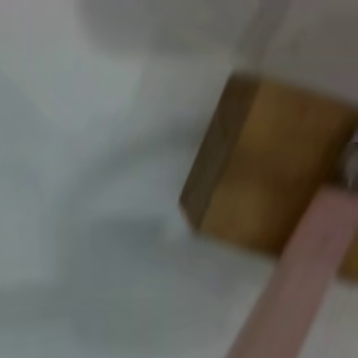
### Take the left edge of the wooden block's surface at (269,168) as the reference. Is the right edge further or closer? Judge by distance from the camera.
further

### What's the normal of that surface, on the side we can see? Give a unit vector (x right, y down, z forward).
(0.08, 0.13, -0.99)

